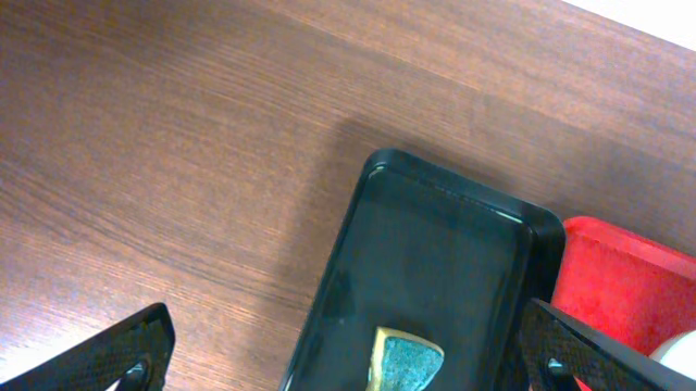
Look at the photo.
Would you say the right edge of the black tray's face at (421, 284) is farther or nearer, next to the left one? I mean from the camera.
Farther
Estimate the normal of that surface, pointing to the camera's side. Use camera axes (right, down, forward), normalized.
x=0.10, y=-0.19, z=-0.98
